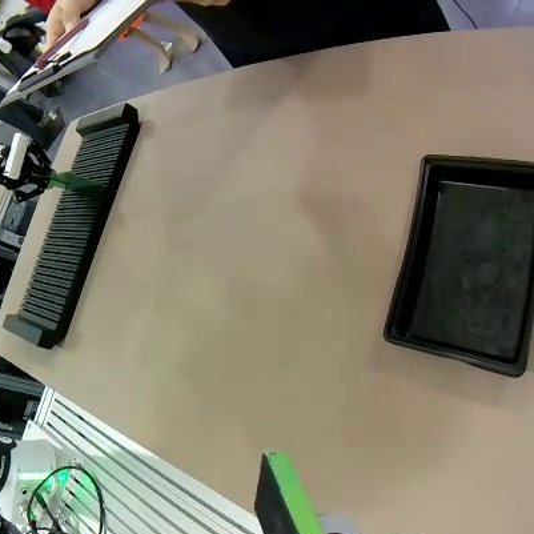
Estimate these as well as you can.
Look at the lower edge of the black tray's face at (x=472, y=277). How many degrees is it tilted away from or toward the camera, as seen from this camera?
21° toward

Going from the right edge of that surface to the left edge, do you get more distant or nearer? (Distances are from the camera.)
More distant

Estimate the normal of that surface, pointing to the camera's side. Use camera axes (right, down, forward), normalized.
x=-0.55, y=-0.36, z=-0.76

